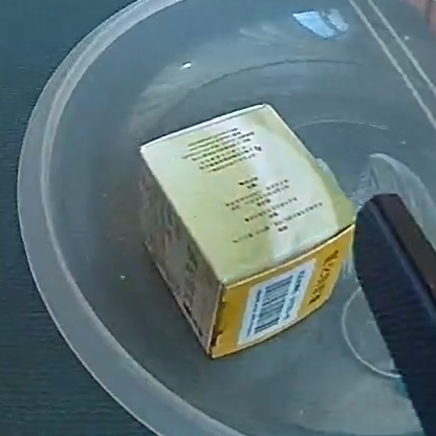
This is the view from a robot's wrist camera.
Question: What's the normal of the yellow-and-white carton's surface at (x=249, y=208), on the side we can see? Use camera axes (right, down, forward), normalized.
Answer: [0.08, -0.60, -0.80]

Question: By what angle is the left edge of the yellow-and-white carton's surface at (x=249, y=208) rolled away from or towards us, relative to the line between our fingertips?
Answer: 0°.

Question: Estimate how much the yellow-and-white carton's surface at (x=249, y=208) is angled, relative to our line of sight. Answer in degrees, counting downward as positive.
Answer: -38

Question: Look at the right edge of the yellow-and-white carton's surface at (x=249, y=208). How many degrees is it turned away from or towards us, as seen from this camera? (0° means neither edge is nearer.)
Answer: Away by 8°.

